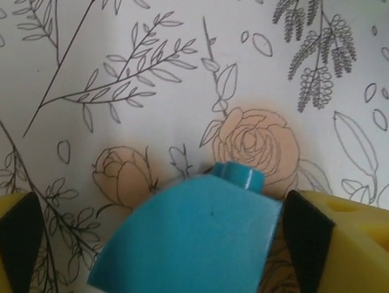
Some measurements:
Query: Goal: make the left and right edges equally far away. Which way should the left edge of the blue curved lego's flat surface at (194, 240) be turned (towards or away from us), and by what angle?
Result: Turn it away from us by 6 degrees.
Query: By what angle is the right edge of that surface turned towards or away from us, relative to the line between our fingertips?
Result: Away by 1 degree.
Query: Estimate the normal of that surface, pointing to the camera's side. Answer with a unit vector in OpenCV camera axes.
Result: [0.11, -0.05, -0.99]
